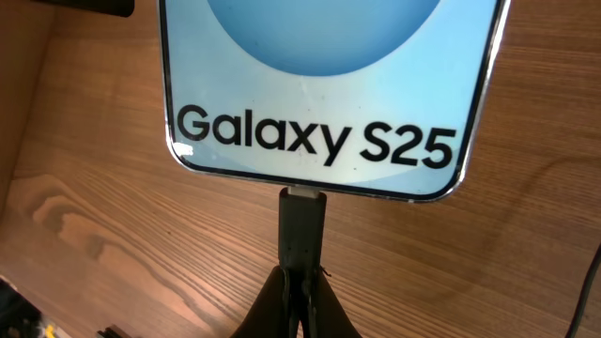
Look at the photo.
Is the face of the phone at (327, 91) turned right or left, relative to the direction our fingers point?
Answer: left
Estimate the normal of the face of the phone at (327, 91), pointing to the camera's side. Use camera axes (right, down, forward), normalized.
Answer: [-0.18, 0.26, -0.95]
